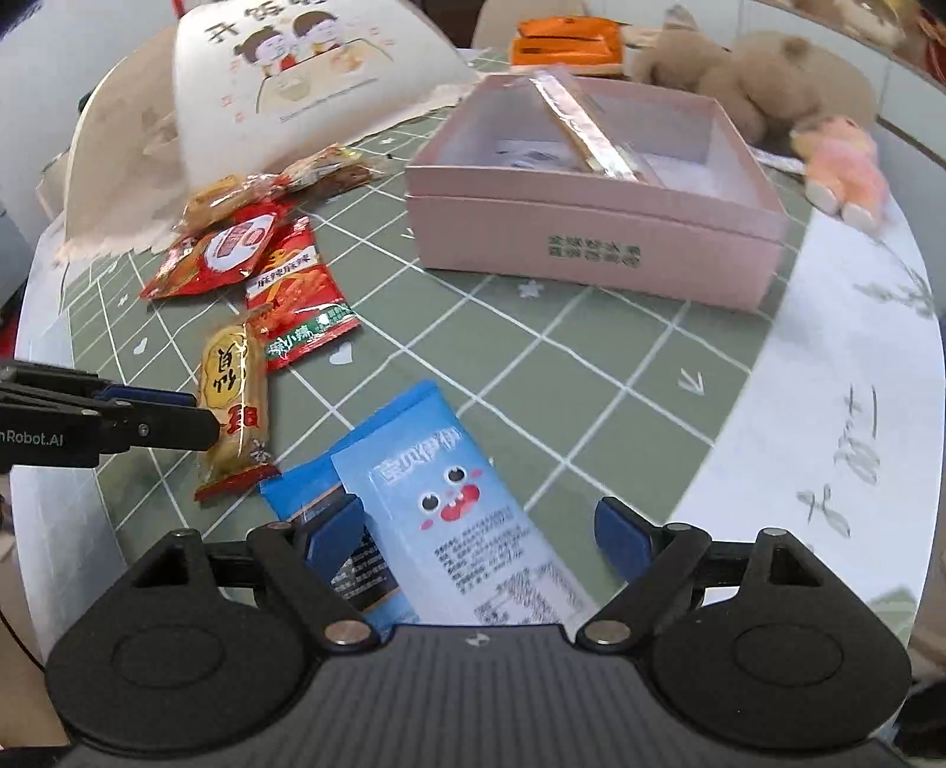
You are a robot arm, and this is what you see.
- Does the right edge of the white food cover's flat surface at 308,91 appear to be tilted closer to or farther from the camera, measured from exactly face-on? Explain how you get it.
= Normal (right, down, forward): (0.51, 0.14, -0.85)
Result: farther from the camera
